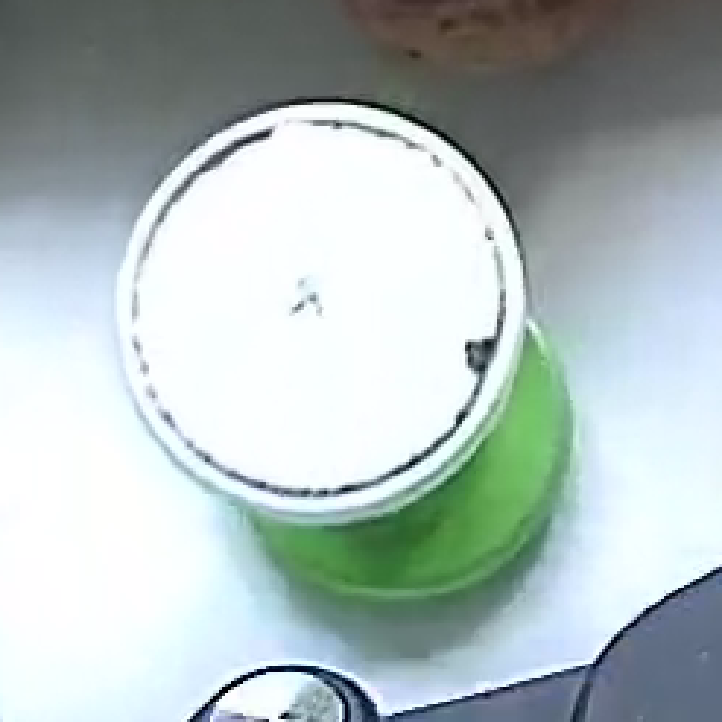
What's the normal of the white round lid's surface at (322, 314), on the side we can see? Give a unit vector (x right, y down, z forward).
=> x=-0.22, y=-0.33, z=-0.92
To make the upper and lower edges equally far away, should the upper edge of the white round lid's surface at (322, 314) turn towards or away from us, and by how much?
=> Turn it 22 degrees towards us
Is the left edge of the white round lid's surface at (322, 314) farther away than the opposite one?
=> Yes
